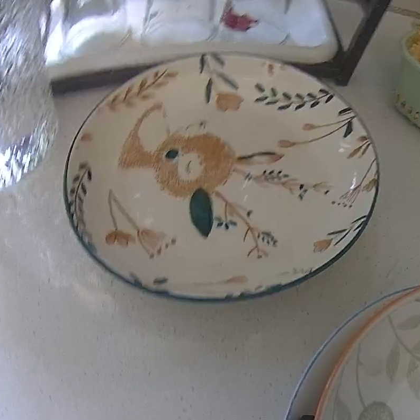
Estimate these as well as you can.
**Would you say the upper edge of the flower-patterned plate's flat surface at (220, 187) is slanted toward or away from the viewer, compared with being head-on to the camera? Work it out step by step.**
Normal (right, down, forward): [0.03, -0.54, -0.84]
Result: away

